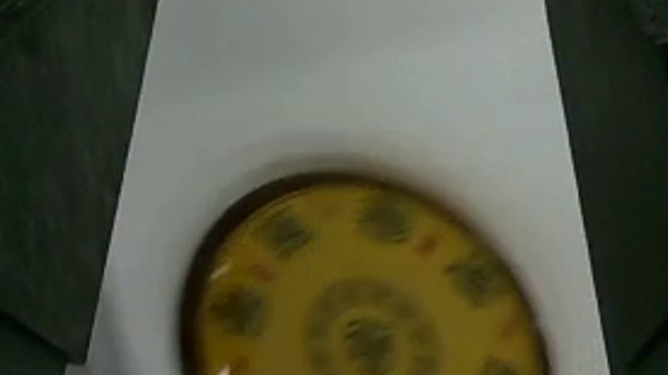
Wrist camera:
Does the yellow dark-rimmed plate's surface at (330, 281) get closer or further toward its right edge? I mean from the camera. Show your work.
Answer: Normal (right, down, forward): [-0.30, 0.44, -0.85]
Result: closer
